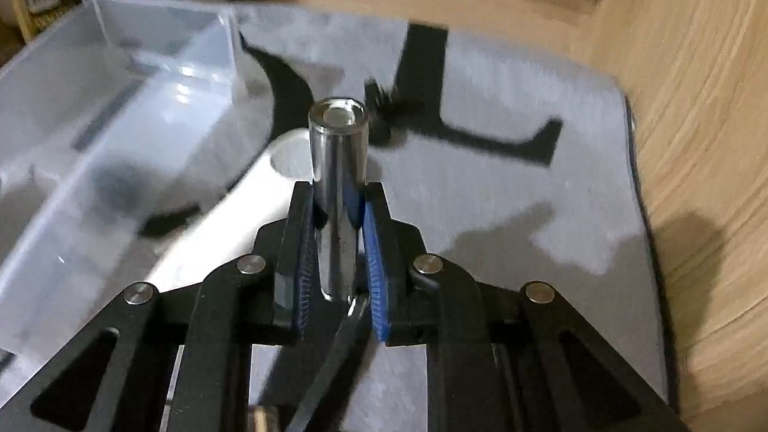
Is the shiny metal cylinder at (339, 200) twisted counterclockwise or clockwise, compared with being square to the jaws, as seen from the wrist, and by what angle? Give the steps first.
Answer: Ends: lower (335, 301); upper (343, 98)
Axis, upper to lower (right, down, forward): [-0.10, 0.69, 0.71]
Fingers: [-0.13, -0.53, 0.84]
Result: 1 deg CW
